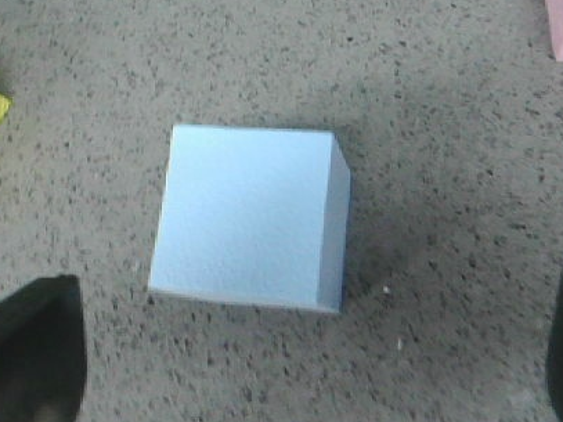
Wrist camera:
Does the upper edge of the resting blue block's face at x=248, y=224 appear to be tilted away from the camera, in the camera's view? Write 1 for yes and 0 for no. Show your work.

Normal (right, down, forward): (-0.21, -0.21, -0.95)
Result: 1

